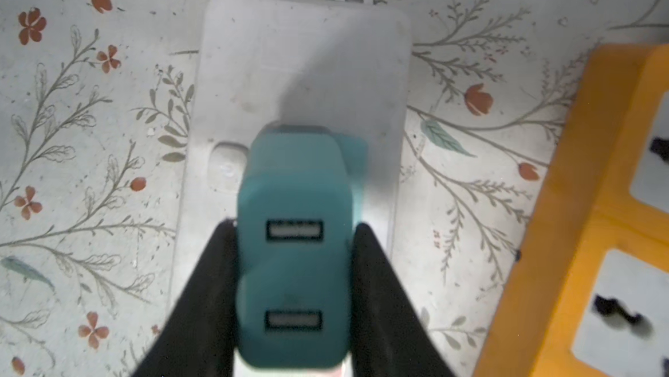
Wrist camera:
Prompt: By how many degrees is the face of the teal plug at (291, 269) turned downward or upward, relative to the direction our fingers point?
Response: 31 degrees up

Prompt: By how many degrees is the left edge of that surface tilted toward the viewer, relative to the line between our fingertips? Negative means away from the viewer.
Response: 0

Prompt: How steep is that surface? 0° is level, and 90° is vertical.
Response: 9 degrees

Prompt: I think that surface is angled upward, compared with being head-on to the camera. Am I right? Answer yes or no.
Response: No

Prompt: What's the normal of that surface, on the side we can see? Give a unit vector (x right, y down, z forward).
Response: (0.09, 0.29, -0.95)

